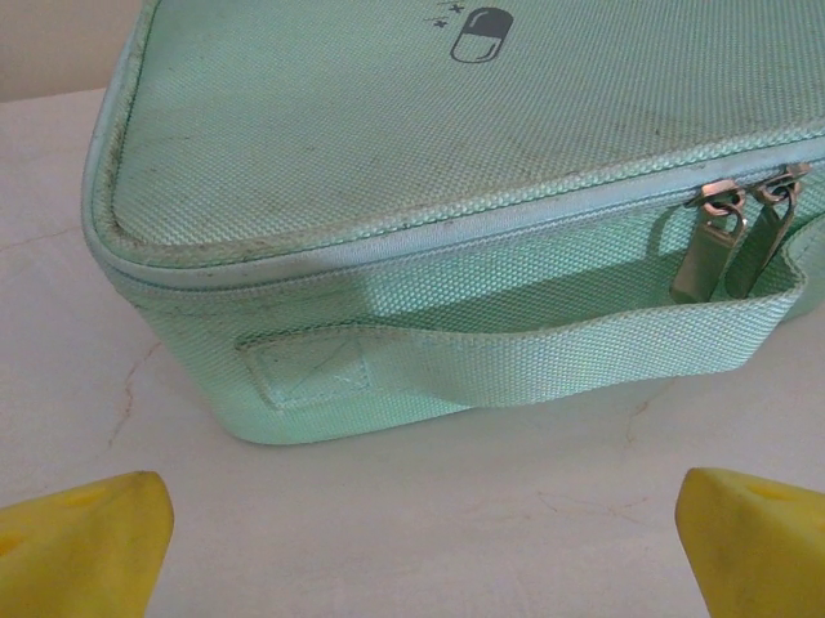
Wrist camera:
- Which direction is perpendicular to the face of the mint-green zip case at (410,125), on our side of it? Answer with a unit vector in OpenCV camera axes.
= x=-0.09, y=-0.64, z=-0.76
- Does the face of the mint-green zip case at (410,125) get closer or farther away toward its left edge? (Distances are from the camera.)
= farther away
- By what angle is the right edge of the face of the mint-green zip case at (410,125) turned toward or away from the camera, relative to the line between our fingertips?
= toward the camera by 4°
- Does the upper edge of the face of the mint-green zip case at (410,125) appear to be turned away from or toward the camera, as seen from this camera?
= away from the camera
